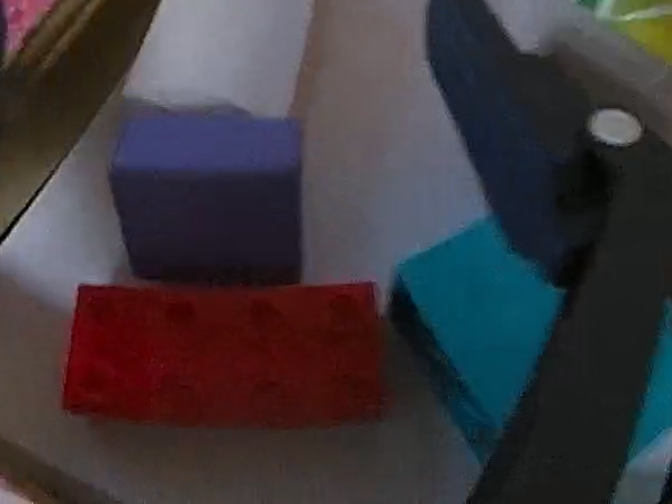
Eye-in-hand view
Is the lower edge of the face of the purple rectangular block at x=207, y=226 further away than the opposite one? Yes.
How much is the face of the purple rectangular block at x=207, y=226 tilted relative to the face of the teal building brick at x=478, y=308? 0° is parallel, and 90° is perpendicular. 71 degrees.
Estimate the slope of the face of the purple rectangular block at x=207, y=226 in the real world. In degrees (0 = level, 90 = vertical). 71 degrees.
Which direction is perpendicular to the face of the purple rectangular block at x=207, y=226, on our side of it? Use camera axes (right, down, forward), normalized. x=0.07, y=0.78, z=-0.63
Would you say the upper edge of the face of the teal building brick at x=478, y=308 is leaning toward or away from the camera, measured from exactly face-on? Away.
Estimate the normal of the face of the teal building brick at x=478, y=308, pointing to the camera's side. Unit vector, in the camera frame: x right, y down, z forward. x=-0.02, y=-0.34, z=-0.94
